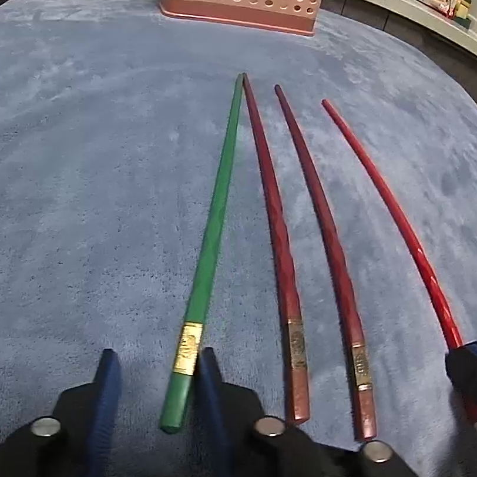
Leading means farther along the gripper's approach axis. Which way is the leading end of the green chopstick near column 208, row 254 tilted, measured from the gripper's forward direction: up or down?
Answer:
Up
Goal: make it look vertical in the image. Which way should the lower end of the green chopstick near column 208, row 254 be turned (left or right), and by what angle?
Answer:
Turn it 11 degrees right
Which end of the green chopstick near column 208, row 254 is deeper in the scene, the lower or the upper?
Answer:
The upper end
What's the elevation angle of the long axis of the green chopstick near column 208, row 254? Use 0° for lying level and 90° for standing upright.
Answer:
1 degree
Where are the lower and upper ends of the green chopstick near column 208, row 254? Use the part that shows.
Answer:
column 167, row 433 and column 240, row 73
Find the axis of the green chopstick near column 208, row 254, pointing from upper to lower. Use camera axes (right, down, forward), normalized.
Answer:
x=-0.11, y=0.76, z=-0.65
